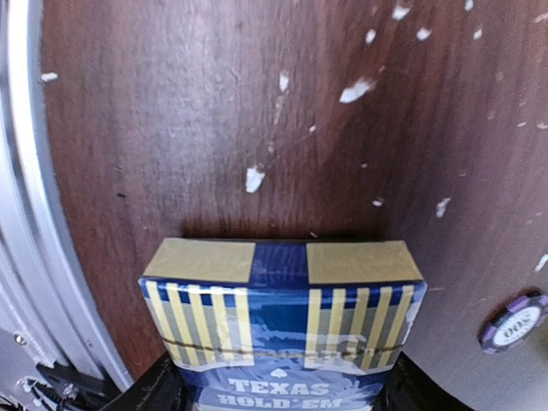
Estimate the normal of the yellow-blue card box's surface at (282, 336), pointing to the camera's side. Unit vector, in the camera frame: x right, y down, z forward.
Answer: (-0.05, 0.38, -0.92)
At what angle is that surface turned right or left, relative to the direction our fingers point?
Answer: 2° left
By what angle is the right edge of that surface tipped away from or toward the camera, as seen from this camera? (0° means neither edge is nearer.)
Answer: 2° toward
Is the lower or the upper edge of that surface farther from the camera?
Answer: lower
